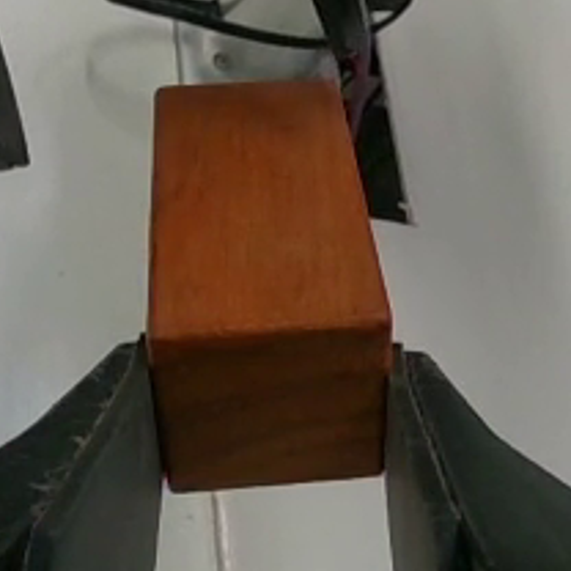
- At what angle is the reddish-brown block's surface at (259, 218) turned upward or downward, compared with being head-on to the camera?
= upward by 52°
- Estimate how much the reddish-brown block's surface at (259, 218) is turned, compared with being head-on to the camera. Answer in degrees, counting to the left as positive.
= 7
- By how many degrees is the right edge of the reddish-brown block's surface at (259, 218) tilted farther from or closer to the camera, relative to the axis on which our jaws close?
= closer to the camera by 2°
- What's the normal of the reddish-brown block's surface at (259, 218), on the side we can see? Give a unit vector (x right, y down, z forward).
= [-0.06, -0.74, -0.67]
